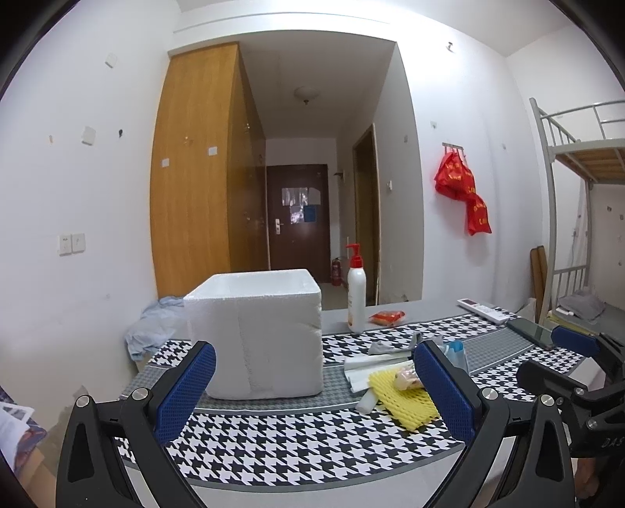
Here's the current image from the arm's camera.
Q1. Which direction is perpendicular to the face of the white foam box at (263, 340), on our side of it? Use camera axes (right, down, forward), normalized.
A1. [0.15, 0.10, -0.98]

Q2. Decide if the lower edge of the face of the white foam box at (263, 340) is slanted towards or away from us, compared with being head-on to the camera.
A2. away

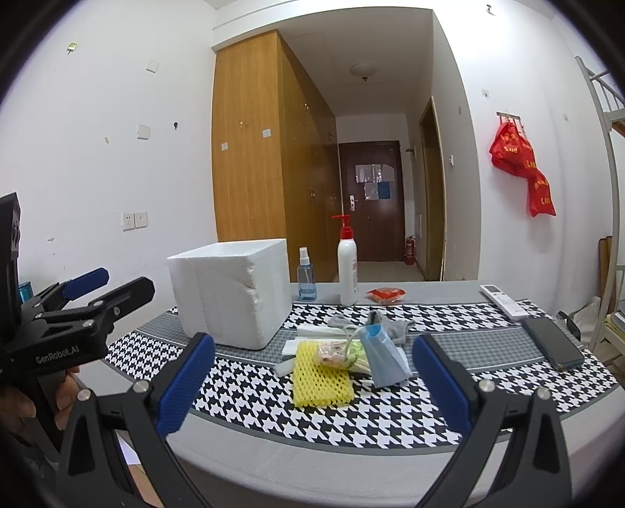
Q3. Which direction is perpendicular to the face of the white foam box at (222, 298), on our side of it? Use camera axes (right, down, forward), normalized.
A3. [-0.20, 0.19, -0.96]

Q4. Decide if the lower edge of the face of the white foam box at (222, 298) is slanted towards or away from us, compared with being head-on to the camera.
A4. away

